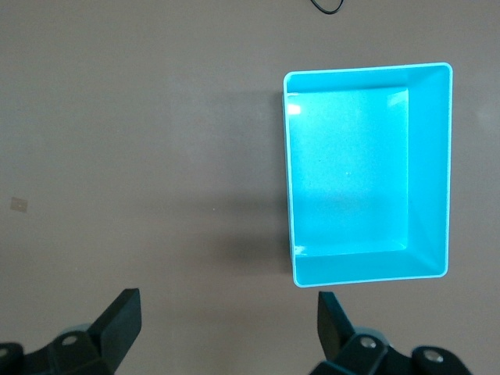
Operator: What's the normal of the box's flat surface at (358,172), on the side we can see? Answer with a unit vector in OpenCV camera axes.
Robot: (0.01, 0.13, -0.99)
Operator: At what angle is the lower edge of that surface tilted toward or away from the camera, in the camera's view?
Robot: away by 5°
